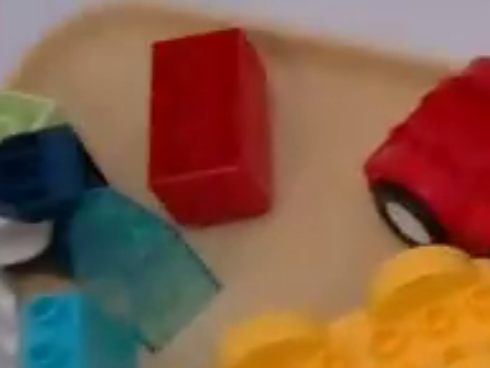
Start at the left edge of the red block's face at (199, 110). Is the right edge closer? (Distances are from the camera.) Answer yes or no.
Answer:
yes
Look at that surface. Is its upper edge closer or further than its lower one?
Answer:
further
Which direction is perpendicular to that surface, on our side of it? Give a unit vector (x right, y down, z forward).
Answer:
x=-0.41, y=-0.65, z=-0.64
